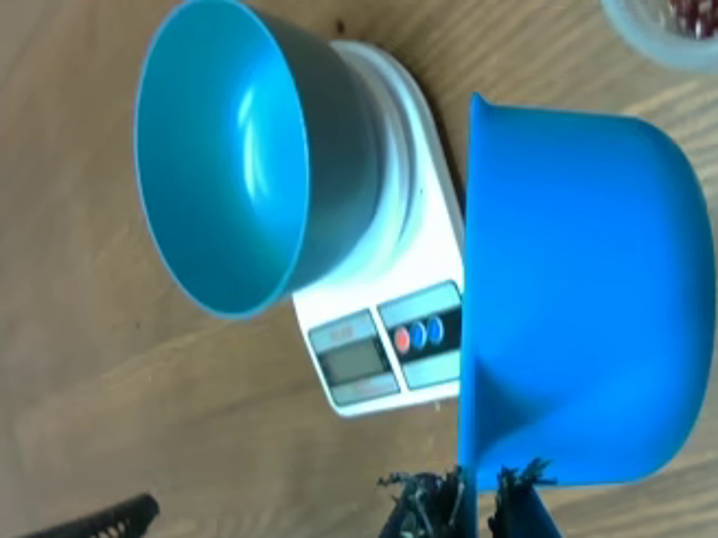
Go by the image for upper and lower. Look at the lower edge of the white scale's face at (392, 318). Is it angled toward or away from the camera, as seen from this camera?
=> away
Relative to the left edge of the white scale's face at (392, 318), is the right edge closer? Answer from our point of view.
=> yes
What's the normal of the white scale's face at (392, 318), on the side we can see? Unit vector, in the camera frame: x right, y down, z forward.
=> x=-0.72, y=0.22, z=-0.66
